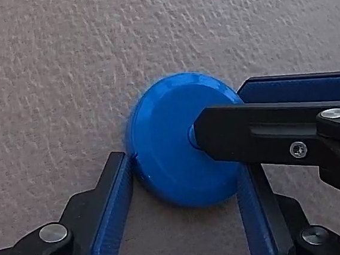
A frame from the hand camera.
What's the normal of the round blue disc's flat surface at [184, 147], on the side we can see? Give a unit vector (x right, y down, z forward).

[0.31, -0.21, -0.93]

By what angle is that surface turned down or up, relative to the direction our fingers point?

up by 38 degrees

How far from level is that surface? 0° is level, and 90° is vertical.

4 degrees

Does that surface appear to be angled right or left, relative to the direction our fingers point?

right

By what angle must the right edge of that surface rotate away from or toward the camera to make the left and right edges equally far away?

turn it toward the camera by 20 degrees

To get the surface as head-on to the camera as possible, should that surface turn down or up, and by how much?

turn it down by 10 degrees

